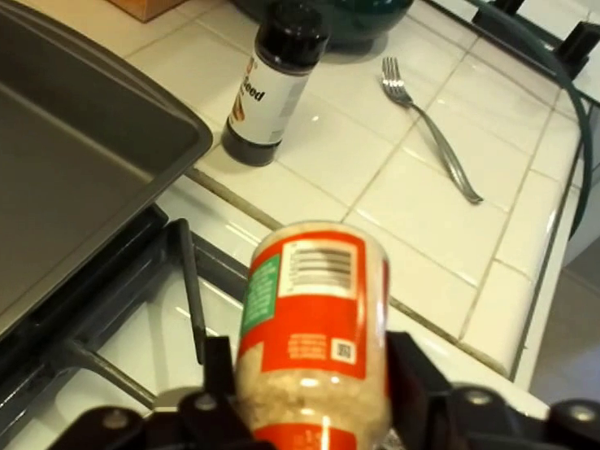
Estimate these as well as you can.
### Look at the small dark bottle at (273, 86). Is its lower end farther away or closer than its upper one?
Farther away

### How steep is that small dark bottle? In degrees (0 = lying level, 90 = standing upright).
87°

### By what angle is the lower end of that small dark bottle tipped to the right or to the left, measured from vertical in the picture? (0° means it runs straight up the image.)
23° to the left

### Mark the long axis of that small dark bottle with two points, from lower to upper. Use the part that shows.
(241, 161) and (309, 2)

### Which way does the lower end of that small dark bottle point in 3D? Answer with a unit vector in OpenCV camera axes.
x=-0.39, y=0.68, z=0.62

